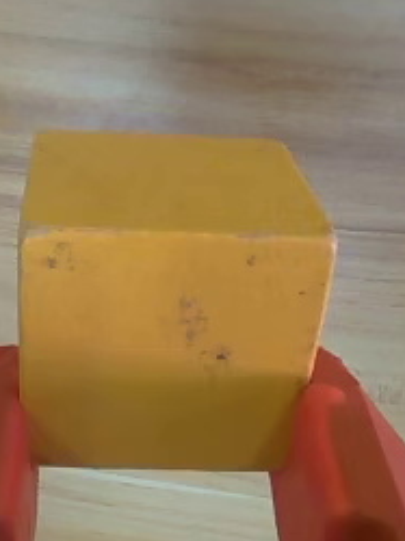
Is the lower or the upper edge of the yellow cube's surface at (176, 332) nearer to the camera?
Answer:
Upper
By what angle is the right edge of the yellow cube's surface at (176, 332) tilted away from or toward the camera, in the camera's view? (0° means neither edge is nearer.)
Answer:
Away by 5 degrees
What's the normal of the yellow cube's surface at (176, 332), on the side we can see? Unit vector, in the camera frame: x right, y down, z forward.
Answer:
[0.11, 0.45, -0.89]
